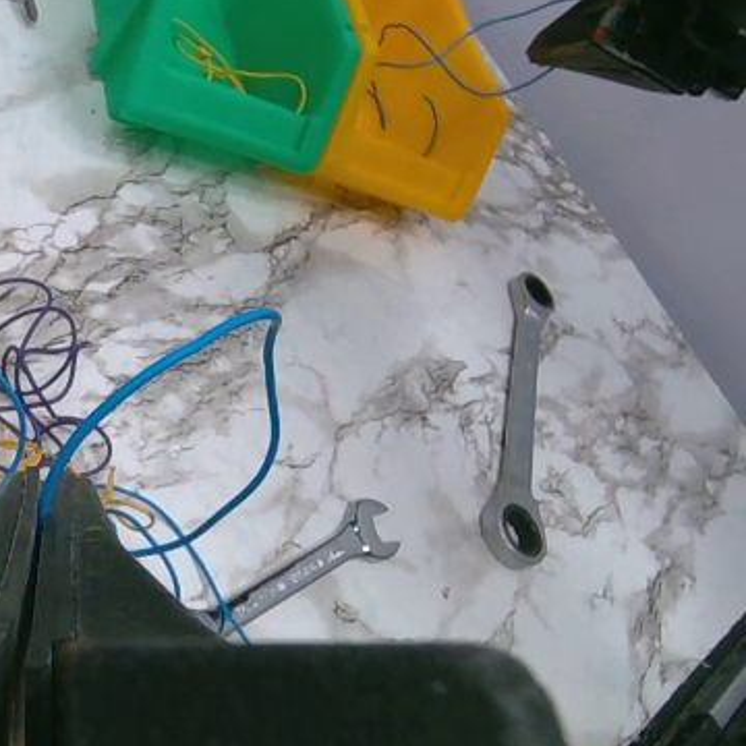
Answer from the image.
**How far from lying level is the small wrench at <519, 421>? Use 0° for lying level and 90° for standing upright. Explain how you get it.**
Ends: lower <506, 567>; upper <532, 274>
Axis, upper to lower (right, down, forward): [-0.16, 0.66, -0.73]
Up: [0.68, -0.45, -0.57]
Result: 1°

